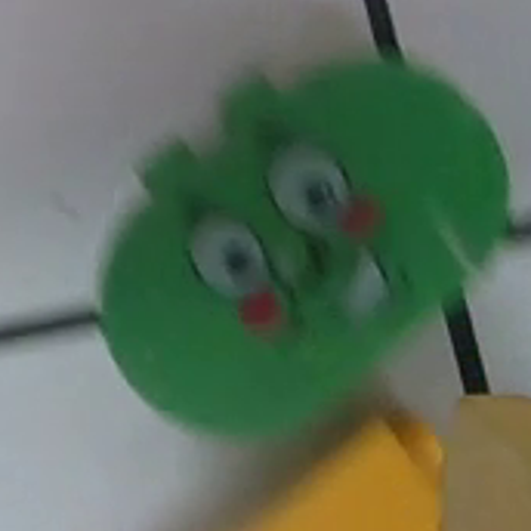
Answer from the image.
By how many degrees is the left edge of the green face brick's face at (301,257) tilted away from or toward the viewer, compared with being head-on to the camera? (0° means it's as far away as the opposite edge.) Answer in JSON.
{"direction": "toward", "degrees": 1}
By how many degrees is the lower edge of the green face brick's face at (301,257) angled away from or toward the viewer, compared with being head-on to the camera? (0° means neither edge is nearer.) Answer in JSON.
{"direction": "toward", "degrees": 2}
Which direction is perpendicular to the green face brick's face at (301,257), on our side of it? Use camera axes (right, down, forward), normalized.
(-0.01, -0.04, -1.00)
